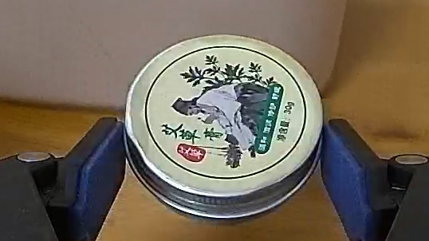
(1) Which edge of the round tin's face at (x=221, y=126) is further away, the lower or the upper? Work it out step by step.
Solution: Normal (right, down, forward): (-0.01, -0.56, -0.83)
Result: Upper
